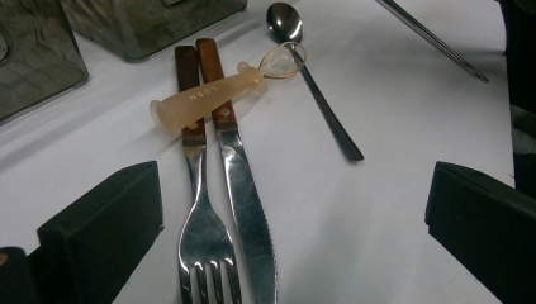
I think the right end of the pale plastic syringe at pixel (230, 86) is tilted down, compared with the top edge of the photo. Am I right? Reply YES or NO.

NO

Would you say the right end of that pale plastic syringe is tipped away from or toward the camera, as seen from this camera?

Away

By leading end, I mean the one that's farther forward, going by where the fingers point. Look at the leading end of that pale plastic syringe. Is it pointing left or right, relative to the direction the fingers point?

Right

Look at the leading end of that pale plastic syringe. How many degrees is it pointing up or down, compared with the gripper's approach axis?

15° up

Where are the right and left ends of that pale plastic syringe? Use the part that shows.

(304, 50) and (156, 123)

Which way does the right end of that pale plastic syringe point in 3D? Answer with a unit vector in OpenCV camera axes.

[0.48, -0.46, 0.74]

